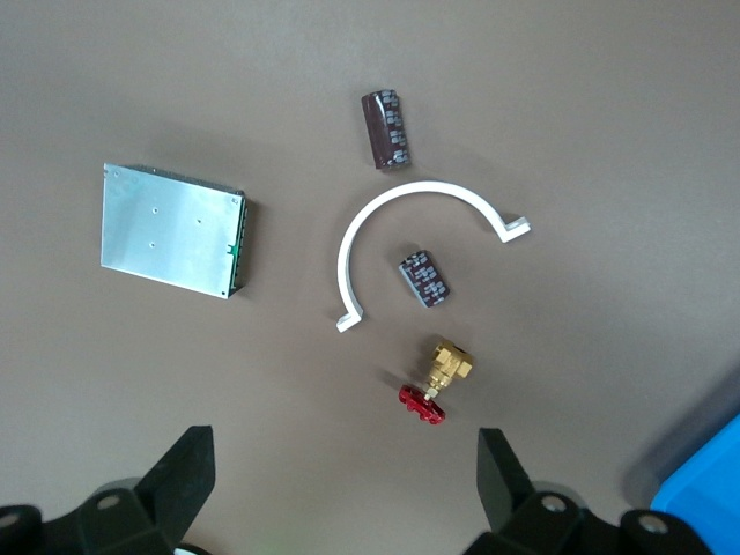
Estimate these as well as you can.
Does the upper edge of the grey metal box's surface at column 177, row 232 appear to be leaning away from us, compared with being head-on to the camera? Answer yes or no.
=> No
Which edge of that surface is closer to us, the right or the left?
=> Right
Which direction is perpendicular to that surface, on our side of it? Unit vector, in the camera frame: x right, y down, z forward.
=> x=-0.11, y=0.26, z=-0.96
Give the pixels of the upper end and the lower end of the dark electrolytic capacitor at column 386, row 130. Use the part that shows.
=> column 378, row 91 and column 393, row 168
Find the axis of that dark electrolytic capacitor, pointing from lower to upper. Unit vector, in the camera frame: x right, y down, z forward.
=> x=-0.20, y=-0.95, z=-0.22
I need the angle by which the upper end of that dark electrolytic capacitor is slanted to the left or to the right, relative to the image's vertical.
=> Left by 10 deg
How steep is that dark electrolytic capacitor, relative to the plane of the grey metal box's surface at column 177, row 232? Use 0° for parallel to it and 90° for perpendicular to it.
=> 1 deg
